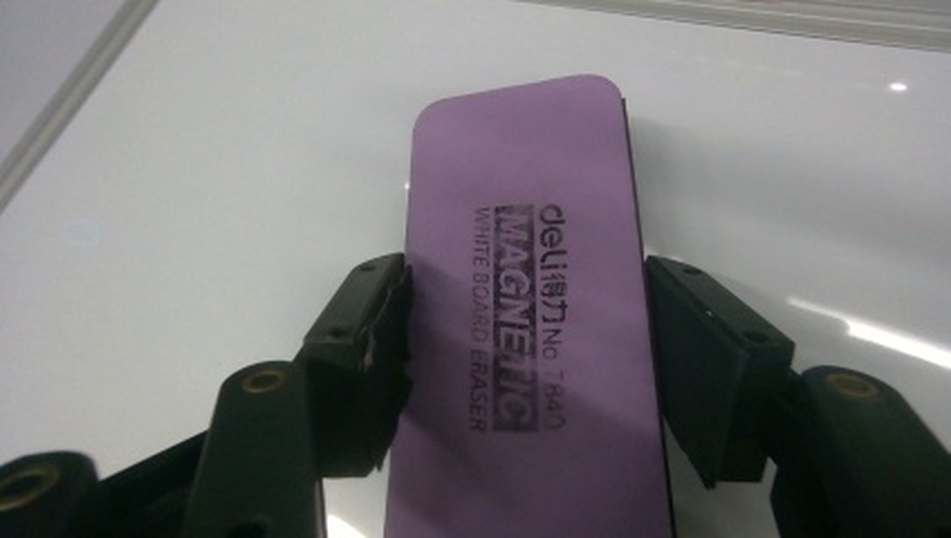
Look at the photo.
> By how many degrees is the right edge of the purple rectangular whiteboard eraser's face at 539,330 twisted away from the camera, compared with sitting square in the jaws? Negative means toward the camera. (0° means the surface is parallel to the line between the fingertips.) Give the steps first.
Normal (right, down, forward): x=-0.25, y=-0.31, z=-0.92
Line between the fingertips: x=1.00, y=0.01, z=0.01
Result: -15
